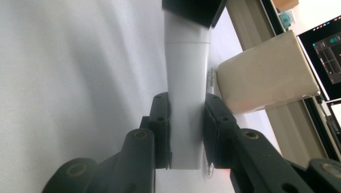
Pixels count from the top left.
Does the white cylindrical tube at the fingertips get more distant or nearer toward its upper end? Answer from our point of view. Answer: Nearer.
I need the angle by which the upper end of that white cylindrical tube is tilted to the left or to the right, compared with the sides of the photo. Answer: Right by 1°.
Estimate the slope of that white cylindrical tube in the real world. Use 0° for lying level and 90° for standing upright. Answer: 28°.
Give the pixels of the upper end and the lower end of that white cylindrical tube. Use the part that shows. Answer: (188, 10) and (186, 168)
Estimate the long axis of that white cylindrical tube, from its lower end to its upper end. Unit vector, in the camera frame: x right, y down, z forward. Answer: [-0.02, -0.96, -0.28]
